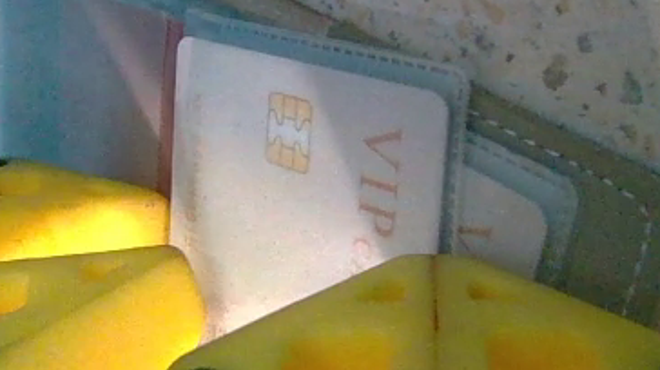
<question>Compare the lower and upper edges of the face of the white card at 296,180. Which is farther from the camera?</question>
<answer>the lower edge</answer>
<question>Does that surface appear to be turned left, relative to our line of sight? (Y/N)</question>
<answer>Y</answer>
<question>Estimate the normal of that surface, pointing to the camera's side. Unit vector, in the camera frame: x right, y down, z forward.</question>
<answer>[-0.66, 0.23, -0.71]</answer>
